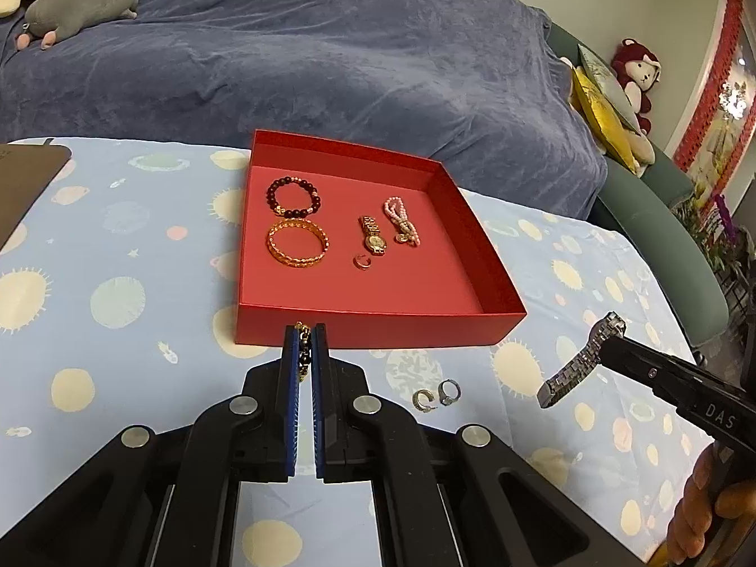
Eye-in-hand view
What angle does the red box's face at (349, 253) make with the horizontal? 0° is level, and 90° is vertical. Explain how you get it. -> Normal (right, down, forward): [0.36, -0.61, -0.71]
Up: [0.35, -0.62, -0.70]
Result: 1 degree.
